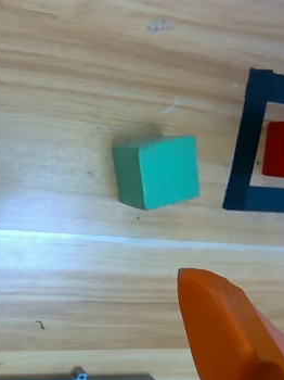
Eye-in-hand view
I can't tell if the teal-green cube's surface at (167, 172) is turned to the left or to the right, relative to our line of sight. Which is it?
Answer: right
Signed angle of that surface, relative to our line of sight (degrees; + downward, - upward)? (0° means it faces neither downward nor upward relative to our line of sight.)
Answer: 5
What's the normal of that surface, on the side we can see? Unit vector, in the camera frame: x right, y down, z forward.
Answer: x=0.45, y=0.10, z=-0.89
